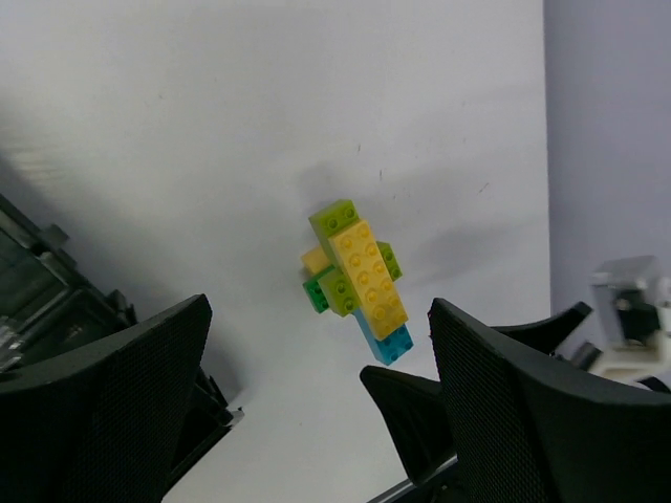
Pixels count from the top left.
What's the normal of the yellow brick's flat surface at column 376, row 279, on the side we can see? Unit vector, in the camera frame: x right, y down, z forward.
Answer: x=0.42, y=0.13, z=-0.90
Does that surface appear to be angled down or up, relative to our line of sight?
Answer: Down
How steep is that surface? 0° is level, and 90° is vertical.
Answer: 3°
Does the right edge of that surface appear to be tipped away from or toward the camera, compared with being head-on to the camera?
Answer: Away from the camera
